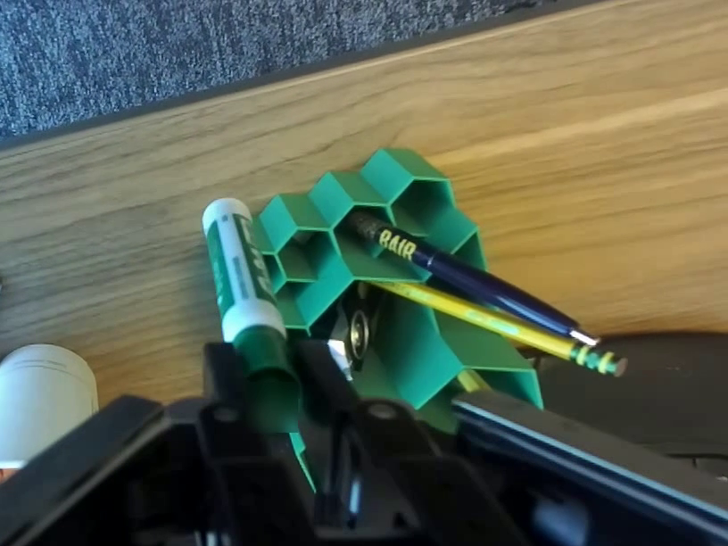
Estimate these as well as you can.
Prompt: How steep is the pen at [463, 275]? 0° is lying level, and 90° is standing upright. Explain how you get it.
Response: Ends: right [596, 343]; left [346, 216]
Axis, left to right (right, down, forward): x=0.81, y=0.48, z=-0.35
Up: x=0.28, y=0.44, z=-0.85
Result: 47 deg

